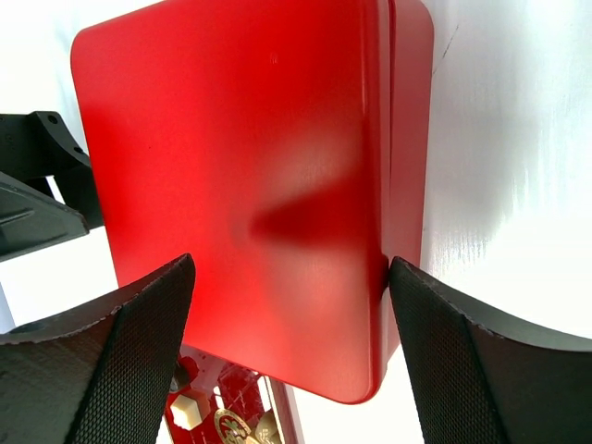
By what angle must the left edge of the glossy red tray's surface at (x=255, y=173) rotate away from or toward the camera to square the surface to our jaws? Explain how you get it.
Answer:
Normal (right, down, forward): [-0.52, 0.27, -0.81]
Line between the fingertips: [1.00, 0.01, 0.00]
Result: turn it toward the camera by 31 degrees
